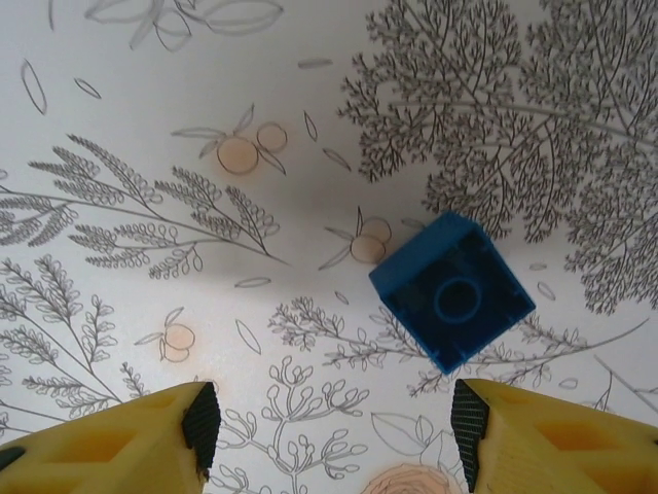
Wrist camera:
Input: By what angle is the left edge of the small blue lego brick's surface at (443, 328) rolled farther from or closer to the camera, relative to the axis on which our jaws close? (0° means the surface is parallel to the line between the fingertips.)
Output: 6 degrees closer to the camera
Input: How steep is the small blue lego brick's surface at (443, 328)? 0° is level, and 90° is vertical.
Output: 4 degrees
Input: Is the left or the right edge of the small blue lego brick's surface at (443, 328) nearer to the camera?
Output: The left edge
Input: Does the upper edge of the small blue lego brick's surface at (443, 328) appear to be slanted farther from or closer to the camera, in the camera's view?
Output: Closer to the camera
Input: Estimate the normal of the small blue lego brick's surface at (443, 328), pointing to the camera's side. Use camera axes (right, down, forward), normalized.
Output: x=0.10, y=0.18, z=-0.98
